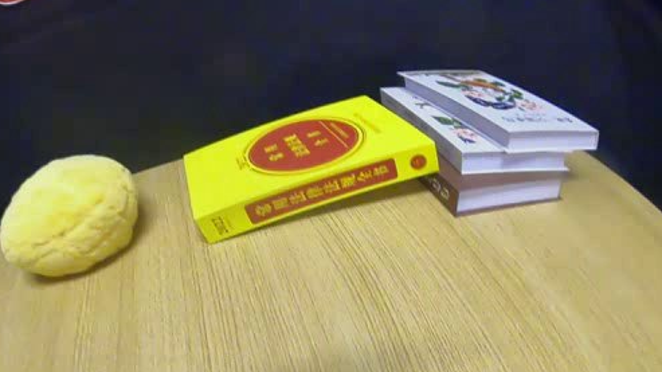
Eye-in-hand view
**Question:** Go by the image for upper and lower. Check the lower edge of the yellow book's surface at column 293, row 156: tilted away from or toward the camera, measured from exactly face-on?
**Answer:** Toward

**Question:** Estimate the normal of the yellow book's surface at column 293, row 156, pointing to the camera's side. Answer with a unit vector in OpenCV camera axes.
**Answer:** [-0.21, -0.80, -0.57]

